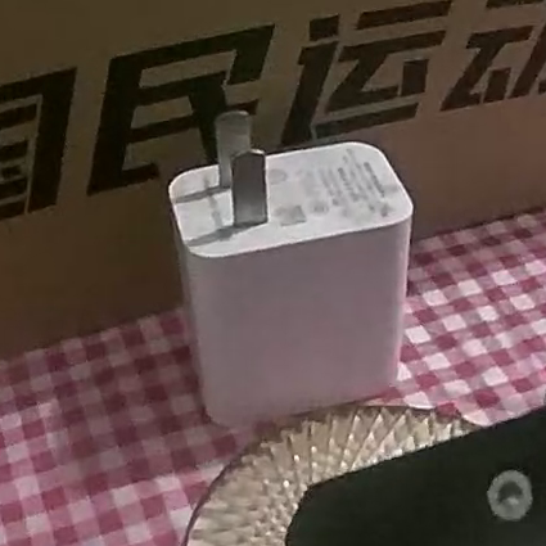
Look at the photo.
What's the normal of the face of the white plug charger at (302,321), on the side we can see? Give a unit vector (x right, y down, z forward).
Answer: x=0.25, y=0.62, z=-0.74
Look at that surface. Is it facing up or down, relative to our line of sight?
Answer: down
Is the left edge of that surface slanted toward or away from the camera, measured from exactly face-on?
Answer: toward
